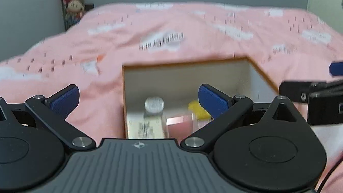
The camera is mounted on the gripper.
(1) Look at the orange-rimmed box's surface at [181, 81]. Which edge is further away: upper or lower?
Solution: lower
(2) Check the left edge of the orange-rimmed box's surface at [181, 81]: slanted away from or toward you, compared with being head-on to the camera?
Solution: toward
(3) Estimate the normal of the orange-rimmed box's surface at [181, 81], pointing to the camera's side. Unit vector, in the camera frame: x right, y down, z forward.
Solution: (0.23, 0.67, -0.71)
